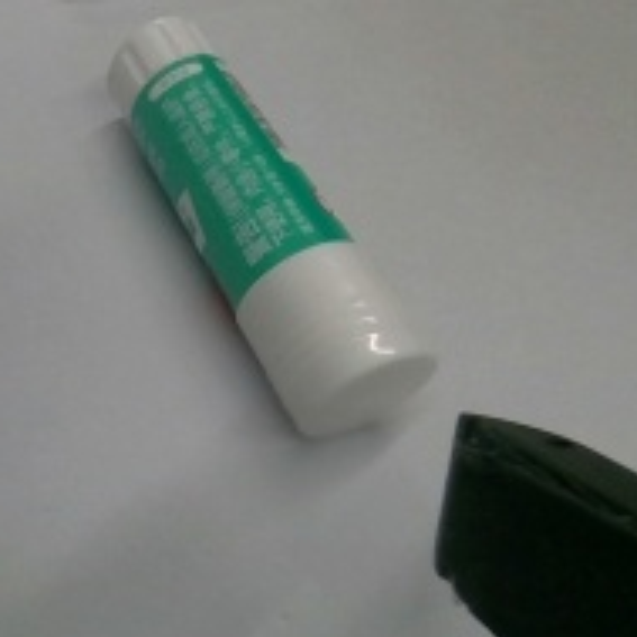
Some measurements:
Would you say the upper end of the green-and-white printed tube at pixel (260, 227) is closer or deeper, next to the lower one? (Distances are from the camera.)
deeper
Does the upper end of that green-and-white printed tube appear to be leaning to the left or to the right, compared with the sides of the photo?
to the left
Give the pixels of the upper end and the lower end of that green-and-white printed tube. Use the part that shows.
(139, 30) and (376, 419)
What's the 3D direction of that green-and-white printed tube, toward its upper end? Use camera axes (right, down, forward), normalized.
[-0.46, -0.79, 0.39]
